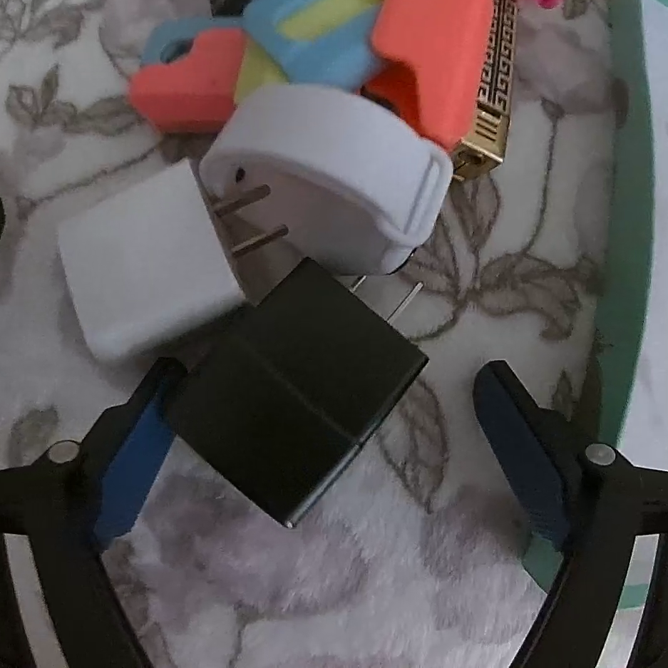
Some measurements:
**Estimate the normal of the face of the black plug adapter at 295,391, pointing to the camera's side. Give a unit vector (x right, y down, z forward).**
(0.08, -0.13, -0.99)

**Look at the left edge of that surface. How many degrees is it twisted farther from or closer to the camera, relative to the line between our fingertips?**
4° closer to the camera

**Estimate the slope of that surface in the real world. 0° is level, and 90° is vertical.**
7°

